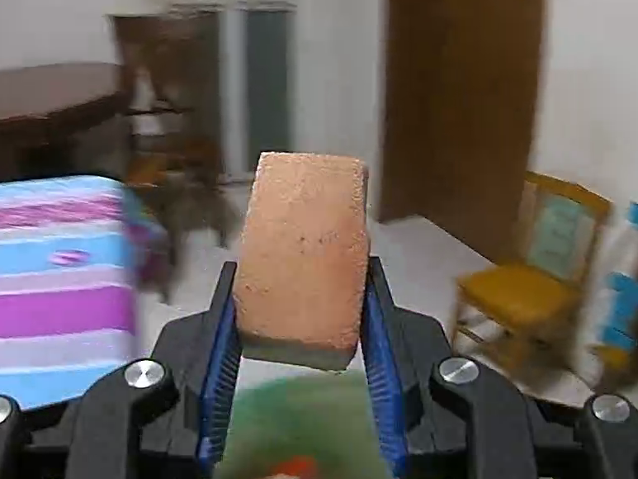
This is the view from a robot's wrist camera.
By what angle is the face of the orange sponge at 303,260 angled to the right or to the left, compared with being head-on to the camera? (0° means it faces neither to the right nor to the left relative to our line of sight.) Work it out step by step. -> Normal (right, down, forward): (-0.02, -0.56, -0.83)
Result: Left by 3°.
